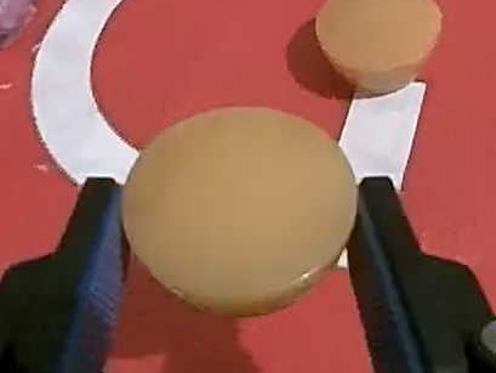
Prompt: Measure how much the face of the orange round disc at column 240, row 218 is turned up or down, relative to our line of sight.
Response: 32 degrees up

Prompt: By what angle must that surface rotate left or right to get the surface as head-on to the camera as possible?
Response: turn it 5 degrees right

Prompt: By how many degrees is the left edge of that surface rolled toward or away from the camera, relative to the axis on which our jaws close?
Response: 5 degrees away

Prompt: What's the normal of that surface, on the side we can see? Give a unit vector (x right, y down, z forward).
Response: [-0.07, -0.57, -0.82]

